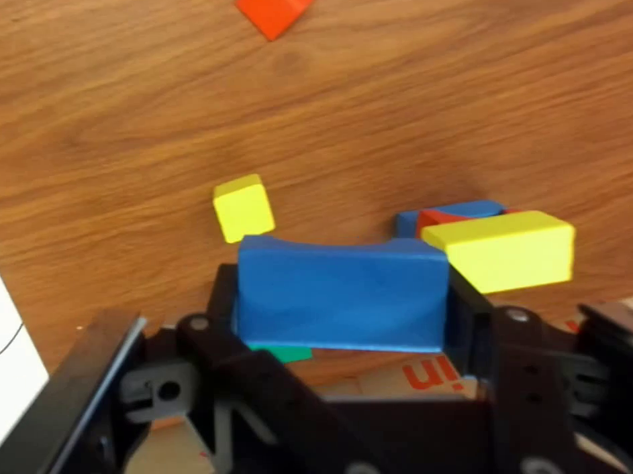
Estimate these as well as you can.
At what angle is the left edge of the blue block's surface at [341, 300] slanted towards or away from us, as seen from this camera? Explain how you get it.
Normal (right, down, forward): [0.11, 0.14, -0.98]
Result: Towards by 9 deg.
